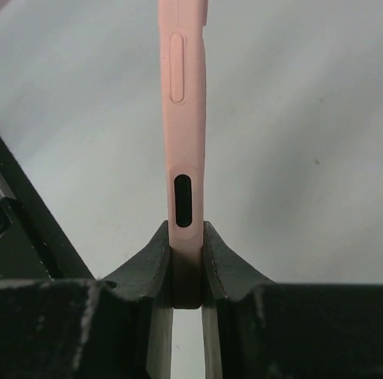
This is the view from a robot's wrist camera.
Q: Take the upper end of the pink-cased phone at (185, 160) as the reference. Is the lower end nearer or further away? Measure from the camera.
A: Further away.
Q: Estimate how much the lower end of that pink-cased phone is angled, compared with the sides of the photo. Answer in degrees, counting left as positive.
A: -1
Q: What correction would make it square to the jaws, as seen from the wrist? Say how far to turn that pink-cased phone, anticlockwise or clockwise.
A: 0°.
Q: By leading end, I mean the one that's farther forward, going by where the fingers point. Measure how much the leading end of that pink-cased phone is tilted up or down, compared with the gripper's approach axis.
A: Up by 58°.
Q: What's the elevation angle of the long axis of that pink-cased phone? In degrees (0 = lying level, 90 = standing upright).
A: 33°.
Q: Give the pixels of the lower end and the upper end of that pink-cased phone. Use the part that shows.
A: (187, 307) and (184, 0)
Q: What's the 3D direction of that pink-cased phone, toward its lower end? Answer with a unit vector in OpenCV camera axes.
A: [0.00, 0.95, 0.32]
